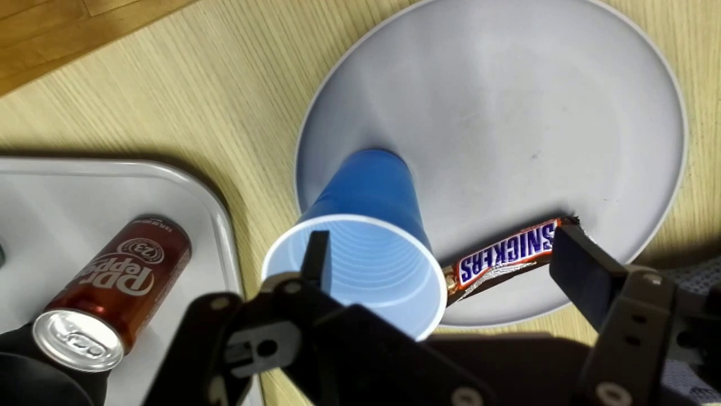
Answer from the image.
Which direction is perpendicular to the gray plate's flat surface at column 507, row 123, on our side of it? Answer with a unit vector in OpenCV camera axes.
x=-0.07, y=0.51, z=-0.86
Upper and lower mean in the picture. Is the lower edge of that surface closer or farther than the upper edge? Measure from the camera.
farther
